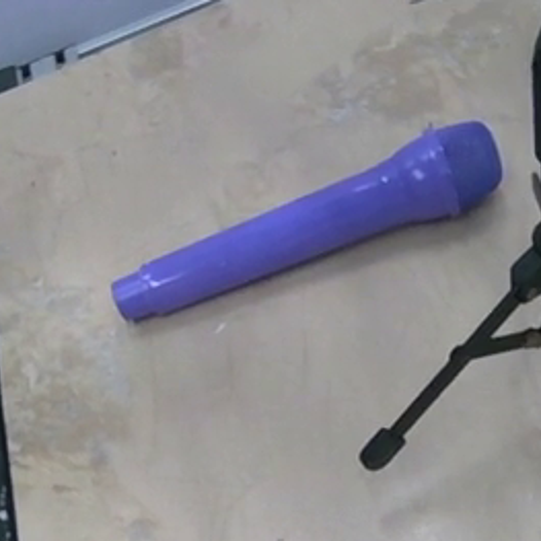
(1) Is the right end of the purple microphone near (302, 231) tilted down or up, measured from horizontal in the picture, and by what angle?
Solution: up by 23°
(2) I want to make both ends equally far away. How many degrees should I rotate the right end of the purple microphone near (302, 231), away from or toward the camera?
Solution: turn it away from the camera by 4°
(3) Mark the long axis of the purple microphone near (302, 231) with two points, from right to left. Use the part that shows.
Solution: (497, 150) and (118, 308)
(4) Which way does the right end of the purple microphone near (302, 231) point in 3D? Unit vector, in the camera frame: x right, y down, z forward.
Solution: (0.92, -0.37, -0.11)
